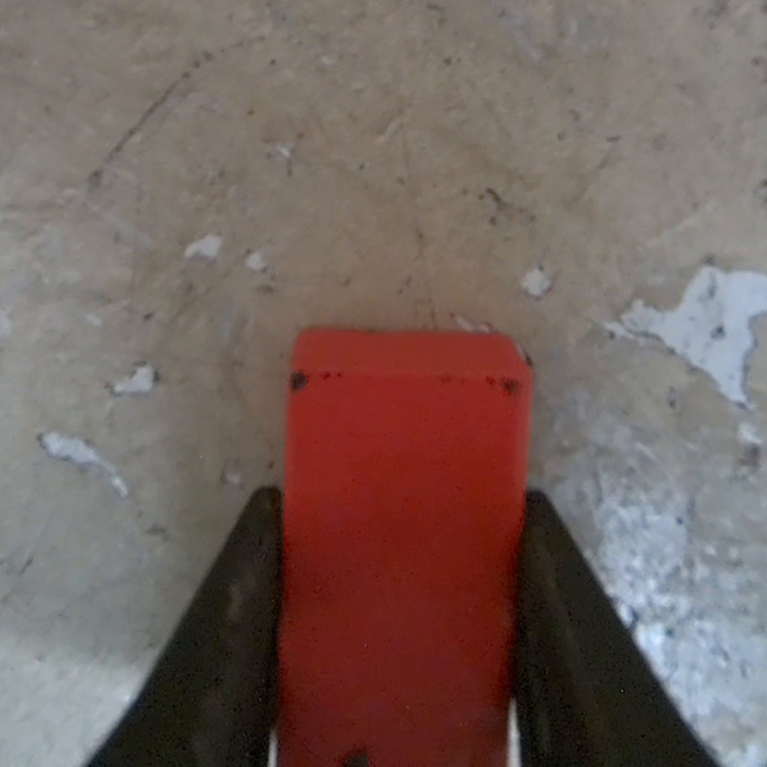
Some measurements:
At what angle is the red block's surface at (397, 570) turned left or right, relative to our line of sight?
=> 1° right
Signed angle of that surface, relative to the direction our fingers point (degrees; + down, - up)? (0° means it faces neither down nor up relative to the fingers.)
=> -28
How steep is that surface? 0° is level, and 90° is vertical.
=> 5°
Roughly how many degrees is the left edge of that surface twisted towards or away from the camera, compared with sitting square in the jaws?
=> 0°
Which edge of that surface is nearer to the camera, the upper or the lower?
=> Upper
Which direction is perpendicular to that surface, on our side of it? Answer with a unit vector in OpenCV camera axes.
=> x=0.00, y=0.29, z=-0.96
